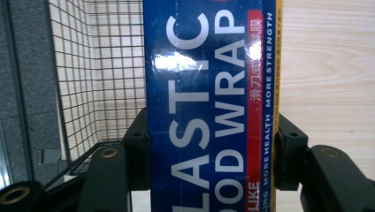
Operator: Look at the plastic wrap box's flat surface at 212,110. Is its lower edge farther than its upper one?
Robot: yes
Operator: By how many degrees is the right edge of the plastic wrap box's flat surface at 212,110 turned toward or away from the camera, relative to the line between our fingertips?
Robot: 3 degrees toward the camera
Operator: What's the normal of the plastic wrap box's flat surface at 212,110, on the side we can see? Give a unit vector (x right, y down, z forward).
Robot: (-0.05, 0.11, -0.99)
